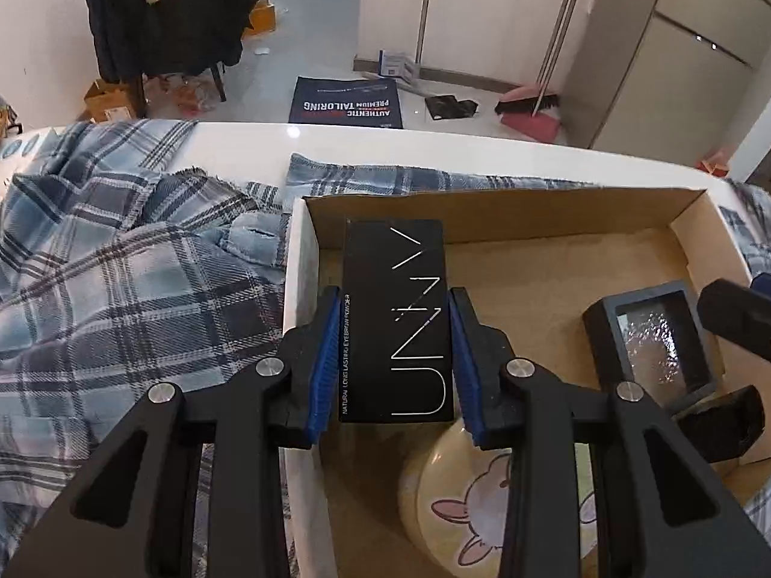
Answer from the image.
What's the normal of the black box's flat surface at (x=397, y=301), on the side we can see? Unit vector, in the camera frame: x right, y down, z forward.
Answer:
x=-0.02, y=-0.28, z=-0.96
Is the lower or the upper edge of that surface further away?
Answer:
Upper
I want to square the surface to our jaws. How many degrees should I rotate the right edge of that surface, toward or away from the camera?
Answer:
Turn it away from the camera by 1°
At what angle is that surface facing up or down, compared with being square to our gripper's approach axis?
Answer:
Up by 45°
